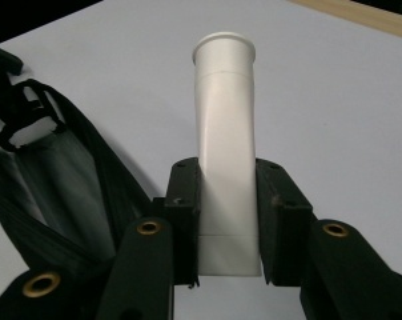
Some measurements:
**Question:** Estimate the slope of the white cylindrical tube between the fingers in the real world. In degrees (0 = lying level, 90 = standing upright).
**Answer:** 18 degrees.

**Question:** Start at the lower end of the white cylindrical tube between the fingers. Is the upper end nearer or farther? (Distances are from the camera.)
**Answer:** Farther.

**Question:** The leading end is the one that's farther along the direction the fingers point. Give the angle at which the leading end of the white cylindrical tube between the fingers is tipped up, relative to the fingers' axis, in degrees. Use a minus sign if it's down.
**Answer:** 53

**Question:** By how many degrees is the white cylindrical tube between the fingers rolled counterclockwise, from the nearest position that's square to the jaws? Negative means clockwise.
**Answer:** 1

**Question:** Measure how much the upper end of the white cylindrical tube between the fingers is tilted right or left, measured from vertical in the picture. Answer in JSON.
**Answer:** {"direction": "left", "degrees": 3}

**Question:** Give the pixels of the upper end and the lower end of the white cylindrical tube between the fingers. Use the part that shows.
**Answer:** (x=219, y=33) and (x=231, y=275)

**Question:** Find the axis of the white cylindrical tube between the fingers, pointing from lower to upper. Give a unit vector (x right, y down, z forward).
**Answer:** [-0.02, -0.94, 0.34]

